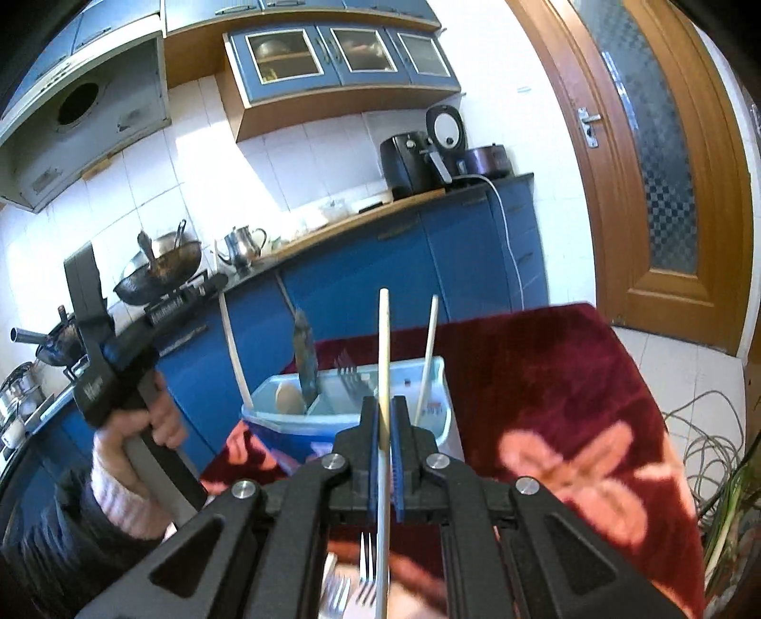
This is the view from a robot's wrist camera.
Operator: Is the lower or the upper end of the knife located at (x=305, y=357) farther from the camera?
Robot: The lower end.
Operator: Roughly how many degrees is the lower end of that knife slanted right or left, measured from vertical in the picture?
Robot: 8 degrees right.
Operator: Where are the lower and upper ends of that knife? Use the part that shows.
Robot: (x=313, y=405) and (x=299, y=309)
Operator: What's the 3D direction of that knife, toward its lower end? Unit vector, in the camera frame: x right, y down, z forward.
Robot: x=0.03, y=0.97, z=0.26
